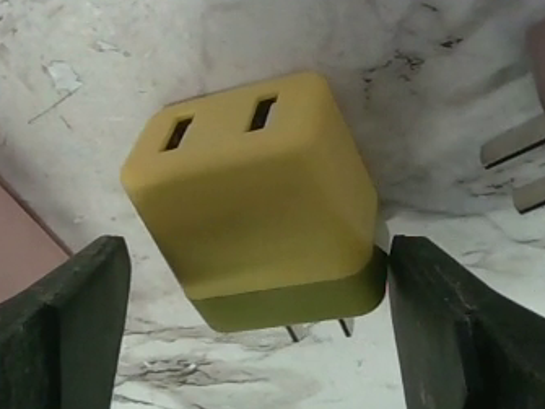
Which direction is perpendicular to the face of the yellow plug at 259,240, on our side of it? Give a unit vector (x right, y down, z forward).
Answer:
(-0.17, 0.59, -0.79)
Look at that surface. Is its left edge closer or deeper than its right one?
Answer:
Deeper
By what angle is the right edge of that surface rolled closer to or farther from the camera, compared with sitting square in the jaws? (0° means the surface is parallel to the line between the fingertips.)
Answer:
9° closer
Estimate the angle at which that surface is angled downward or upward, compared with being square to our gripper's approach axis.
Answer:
17° up
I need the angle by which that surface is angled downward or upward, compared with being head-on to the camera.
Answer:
40° down
